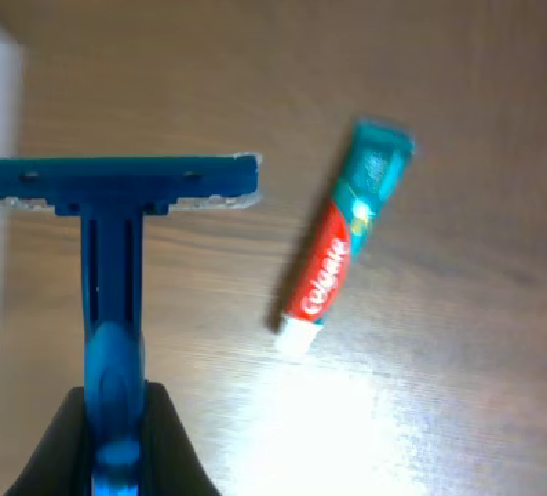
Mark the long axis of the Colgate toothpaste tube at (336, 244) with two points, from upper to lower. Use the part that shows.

(391, 126) and (286, 351)

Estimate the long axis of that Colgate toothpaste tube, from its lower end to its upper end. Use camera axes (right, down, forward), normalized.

[0.39, -0.92, -0.02]

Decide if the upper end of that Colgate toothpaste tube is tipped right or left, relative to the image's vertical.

right

